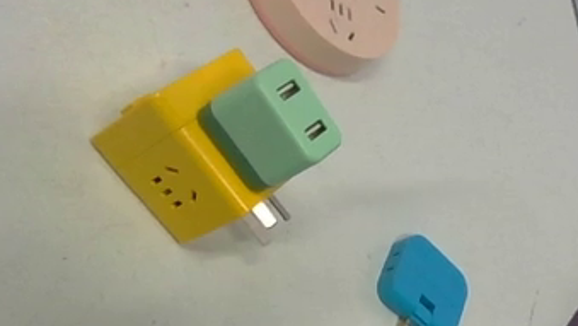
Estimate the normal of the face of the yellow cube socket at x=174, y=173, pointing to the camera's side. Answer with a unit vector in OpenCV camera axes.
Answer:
x=-0.56, y=0.47, z=-0.68
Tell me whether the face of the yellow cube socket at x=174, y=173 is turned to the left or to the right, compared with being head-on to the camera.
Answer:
left
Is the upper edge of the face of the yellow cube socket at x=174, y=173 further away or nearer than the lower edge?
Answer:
nearer
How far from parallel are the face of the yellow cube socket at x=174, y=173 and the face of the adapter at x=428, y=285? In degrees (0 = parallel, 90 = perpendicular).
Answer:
87°
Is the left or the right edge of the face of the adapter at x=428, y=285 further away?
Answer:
right
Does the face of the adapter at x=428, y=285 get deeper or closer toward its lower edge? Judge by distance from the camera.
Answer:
closer
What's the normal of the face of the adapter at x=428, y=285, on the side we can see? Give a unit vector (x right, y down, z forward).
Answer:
x=0.56, y=-0.31, z=-0.77
